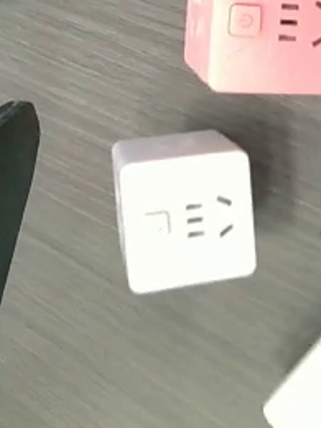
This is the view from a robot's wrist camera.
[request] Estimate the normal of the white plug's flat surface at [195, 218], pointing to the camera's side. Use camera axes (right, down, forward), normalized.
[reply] x=0.13, y=0.28, z=-0.95
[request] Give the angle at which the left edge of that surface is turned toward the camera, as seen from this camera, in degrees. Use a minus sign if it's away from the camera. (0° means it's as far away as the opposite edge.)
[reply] 11
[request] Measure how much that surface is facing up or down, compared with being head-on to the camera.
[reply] Down by 17°.
